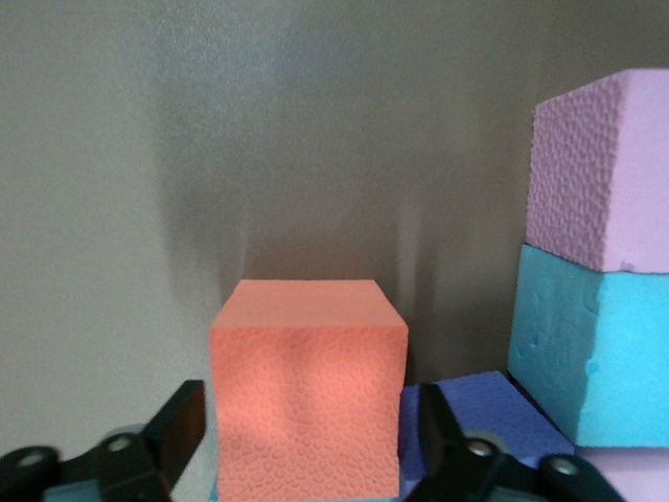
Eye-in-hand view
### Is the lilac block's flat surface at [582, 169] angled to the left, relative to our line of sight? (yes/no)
Yes

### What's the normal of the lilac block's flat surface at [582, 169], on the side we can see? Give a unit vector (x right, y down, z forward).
[-1.00, 0.00, 0.03]

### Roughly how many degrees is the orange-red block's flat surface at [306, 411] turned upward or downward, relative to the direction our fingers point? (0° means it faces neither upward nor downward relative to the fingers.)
6° down

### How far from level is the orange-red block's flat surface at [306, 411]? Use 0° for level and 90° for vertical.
1°

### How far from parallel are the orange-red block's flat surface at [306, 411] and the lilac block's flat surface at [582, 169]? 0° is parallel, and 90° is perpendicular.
85°

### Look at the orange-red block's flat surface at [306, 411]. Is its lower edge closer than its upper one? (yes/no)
No

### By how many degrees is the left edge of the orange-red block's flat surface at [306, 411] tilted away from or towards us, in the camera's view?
0°

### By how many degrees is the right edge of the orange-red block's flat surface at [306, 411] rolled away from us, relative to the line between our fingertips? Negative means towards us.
4

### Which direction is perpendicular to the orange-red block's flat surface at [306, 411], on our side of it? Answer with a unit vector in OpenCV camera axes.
[0.06, 0.17, -0.98]

